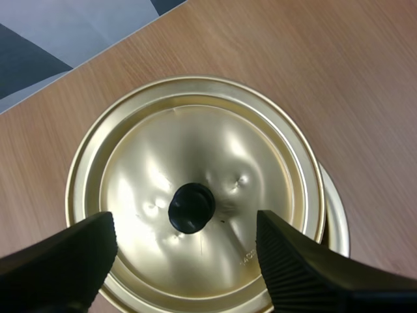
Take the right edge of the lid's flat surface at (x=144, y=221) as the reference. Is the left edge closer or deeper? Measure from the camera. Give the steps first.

Normal (right, down, forward): [-0.14, -0.09, -0.99]
Result: Deeper.

